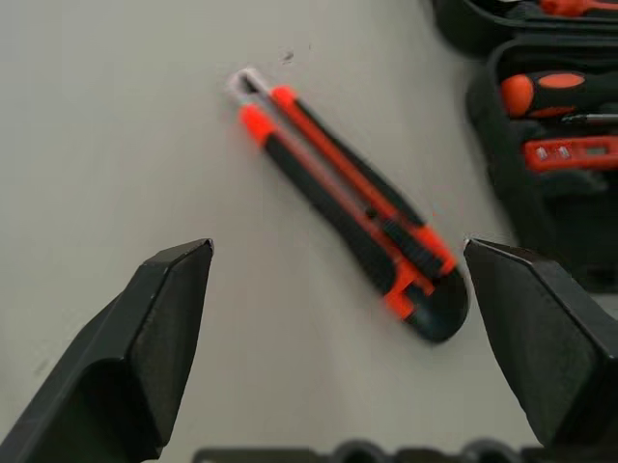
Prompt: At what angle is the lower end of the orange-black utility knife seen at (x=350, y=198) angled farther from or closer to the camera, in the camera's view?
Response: 11 degrees closer

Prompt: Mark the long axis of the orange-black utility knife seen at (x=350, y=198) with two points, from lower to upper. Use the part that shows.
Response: (x=465, y=325) and (x=236, y=73)

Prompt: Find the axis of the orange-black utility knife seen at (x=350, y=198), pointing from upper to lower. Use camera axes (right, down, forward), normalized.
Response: (0.65, 0.75, -0.17)

